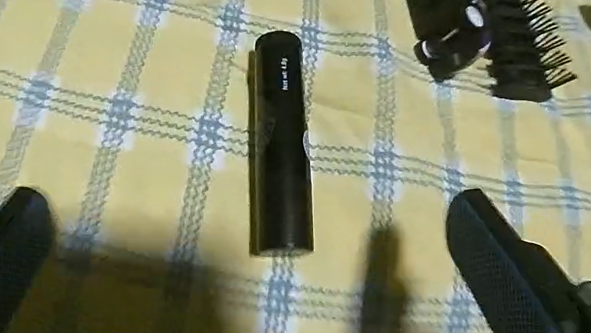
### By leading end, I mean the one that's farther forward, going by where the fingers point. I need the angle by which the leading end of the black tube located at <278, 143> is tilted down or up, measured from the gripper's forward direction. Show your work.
Ends: upper <273, 31>; lower <282, 255>
Axis, lower to upper (right, down, forward): (-0.05, -0.95, 0.30)
Fingers: (-0.10, -0.48, 0.87)
Result: 44 deg up.

